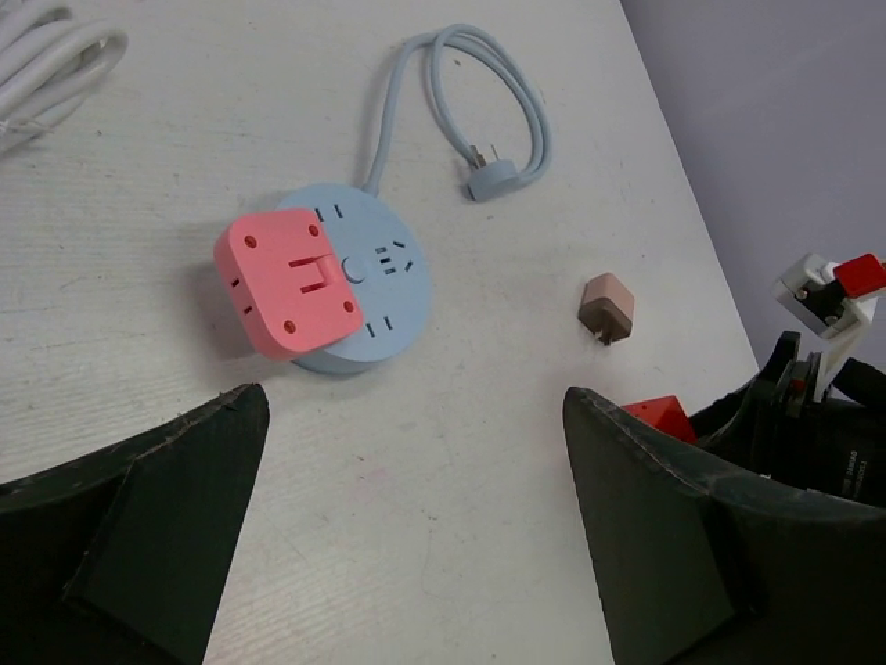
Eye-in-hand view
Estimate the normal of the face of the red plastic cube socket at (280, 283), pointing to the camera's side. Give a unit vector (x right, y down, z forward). [0.70, -0.32, -0.64]
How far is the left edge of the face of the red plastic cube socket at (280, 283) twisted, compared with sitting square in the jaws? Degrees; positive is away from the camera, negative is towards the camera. -44
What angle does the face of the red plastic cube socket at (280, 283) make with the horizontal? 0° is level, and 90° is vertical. 7°
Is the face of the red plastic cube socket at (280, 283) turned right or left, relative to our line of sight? right
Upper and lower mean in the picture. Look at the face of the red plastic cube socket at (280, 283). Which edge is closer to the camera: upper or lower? lower
